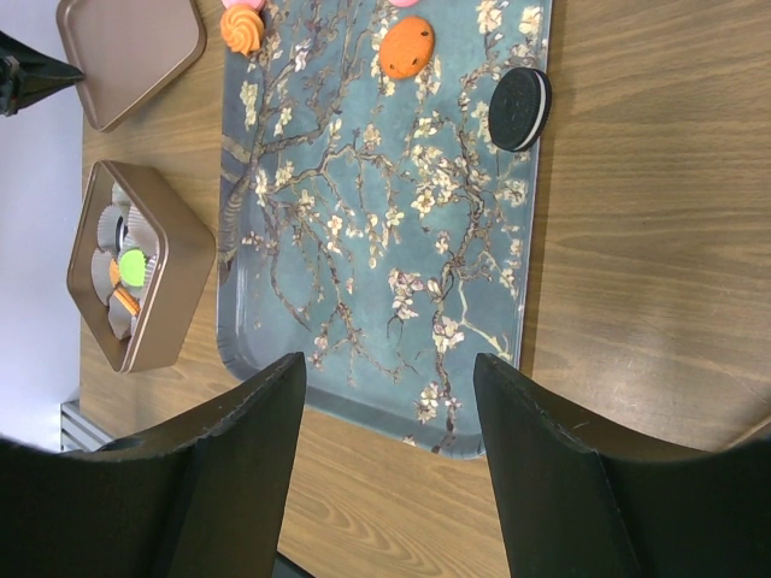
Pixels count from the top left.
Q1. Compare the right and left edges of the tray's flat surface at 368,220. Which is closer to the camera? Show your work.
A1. Normal (right, down, forward): [-0.61, 0.04, -0.79]
Result: the right edge

